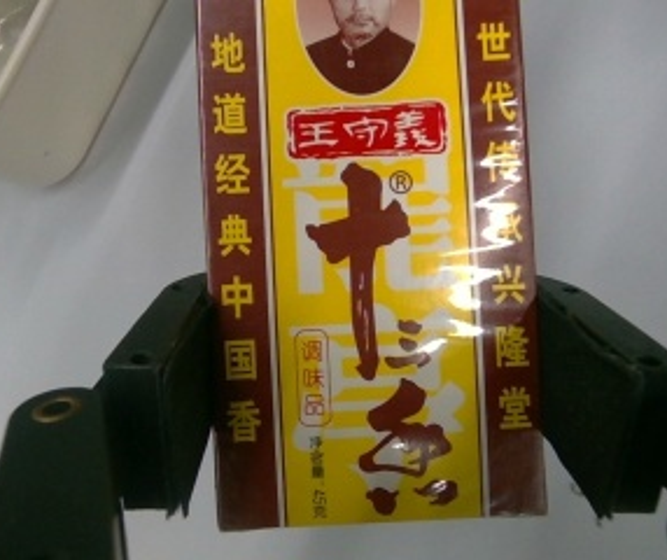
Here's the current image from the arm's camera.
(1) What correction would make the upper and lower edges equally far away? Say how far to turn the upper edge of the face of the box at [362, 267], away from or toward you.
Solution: turn it 2° toward me
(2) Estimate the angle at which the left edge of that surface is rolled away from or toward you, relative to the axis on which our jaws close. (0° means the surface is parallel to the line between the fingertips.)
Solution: 1° away from me
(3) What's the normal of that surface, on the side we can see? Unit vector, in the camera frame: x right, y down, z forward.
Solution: [0.01, 0.00, -1.00]
